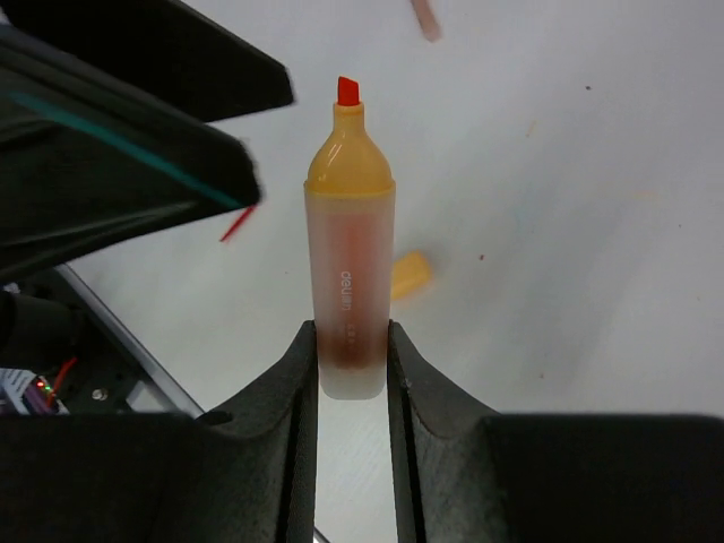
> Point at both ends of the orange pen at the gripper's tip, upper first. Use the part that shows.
[347, 77] and [354, 399]
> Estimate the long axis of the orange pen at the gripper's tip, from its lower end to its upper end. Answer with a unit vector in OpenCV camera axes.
(-0.01, -0.87, -0.50)
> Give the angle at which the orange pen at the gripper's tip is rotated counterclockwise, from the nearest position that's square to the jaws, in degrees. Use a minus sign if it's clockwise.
0
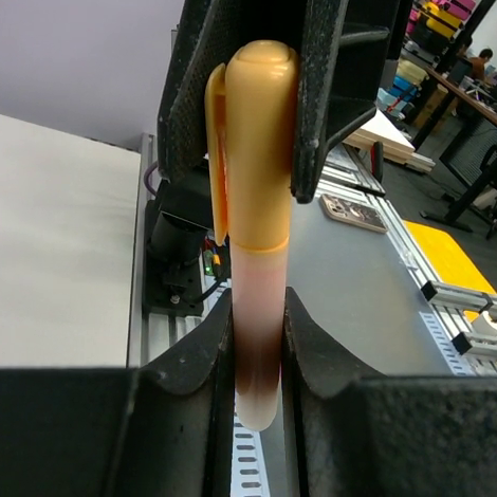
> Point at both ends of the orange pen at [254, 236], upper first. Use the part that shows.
[248, 40] and [260, 429]
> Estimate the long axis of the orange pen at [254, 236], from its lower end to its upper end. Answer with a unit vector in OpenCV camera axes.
(-0.03, -0.80, -0.60)
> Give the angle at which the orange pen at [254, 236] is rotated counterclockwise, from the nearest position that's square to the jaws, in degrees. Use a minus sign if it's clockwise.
0
